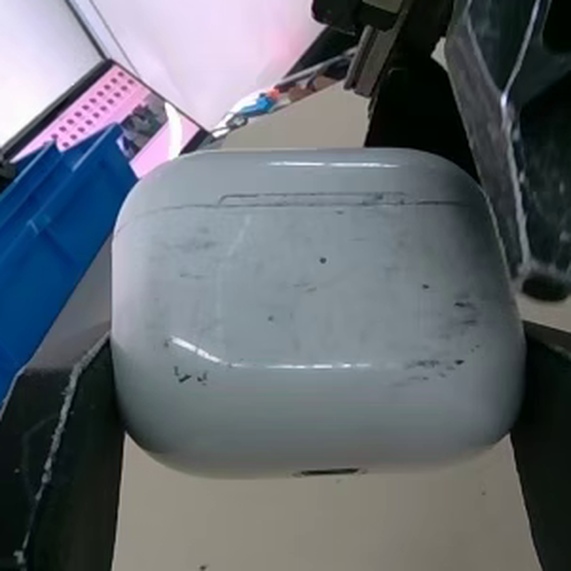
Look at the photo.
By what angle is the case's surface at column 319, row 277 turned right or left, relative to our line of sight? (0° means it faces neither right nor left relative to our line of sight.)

6° right.

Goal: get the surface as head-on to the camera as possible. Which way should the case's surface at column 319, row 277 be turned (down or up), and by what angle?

Turn it 30° down.

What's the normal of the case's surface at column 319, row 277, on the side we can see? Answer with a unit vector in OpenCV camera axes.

(0.05, -0.49, -0.87)

